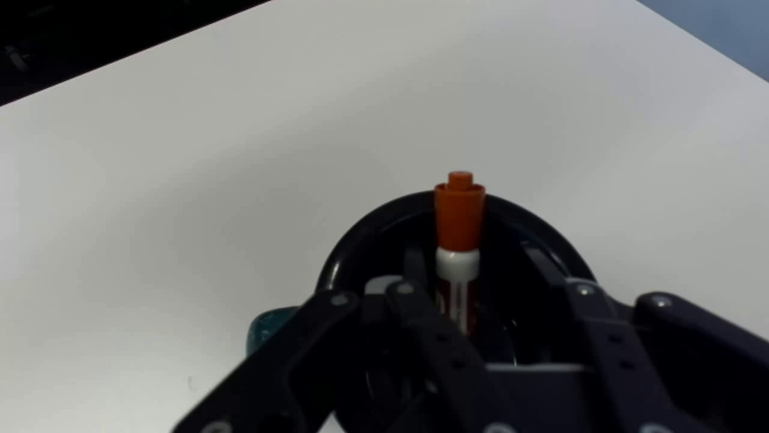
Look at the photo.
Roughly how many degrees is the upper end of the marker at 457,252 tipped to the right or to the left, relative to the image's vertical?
1 degree to the right.
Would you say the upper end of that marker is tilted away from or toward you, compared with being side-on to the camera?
Toward me.
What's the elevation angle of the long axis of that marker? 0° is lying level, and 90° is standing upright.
42 degrees.
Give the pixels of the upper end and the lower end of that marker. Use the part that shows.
459,171 and 456,334
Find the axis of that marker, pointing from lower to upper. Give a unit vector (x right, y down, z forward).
(-0.02, -0.98, -0.21)
